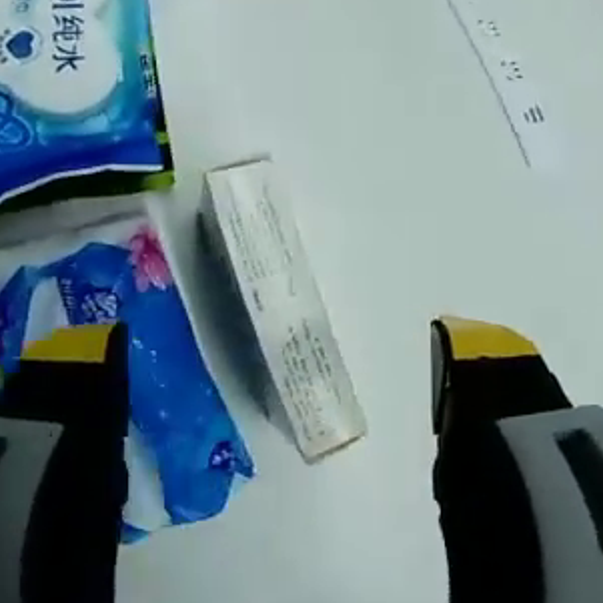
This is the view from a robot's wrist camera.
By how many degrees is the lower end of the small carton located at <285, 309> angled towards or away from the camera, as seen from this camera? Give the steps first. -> Ends: lower <337, 451>; upper <237, 163>
Axis, upper to lower (right, down, forward): (0.32, 0.94, 0.07)
Result: 5° away from the camera
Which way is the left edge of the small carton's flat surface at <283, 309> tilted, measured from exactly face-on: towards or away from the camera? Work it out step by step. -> Normal (right, down, forward): (0.34, -0.05, -0.94)
Result: towards the camera
